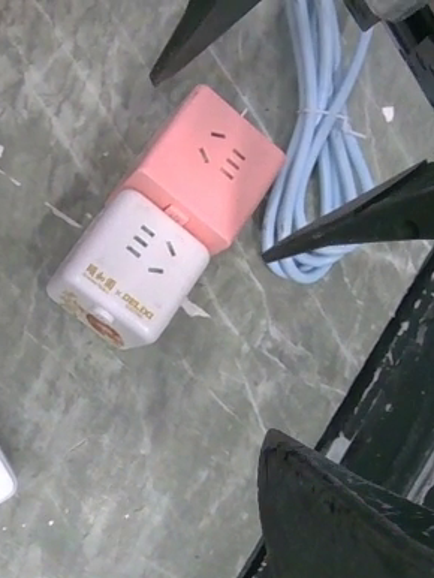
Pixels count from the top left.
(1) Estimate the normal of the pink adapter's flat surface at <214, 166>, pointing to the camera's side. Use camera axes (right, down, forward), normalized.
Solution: [0.42, -0.19, -0.89]
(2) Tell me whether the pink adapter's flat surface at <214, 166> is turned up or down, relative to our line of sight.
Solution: Up.
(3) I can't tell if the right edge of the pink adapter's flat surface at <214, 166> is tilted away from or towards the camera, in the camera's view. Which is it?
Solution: Away from the camera.
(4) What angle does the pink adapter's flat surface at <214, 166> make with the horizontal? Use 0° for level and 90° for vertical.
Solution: 8°.
